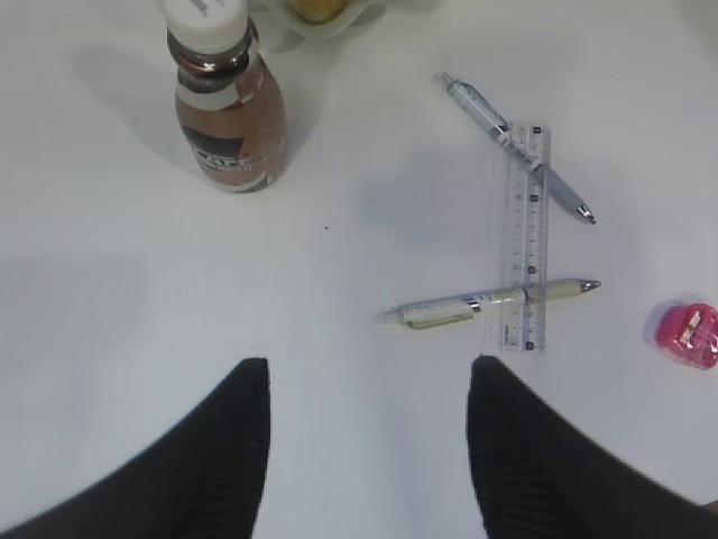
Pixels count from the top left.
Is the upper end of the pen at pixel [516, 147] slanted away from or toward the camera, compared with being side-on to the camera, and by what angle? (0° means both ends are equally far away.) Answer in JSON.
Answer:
{"direction": "away", "degrees": 2}
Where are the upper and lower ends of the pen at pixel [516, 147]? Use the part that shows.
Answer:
[441, 72] and [593, 225]
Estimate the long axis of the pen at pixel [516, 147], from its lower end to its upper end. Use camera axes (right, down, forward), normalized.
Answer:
x=-0.68, y=-0.73, z=0.07
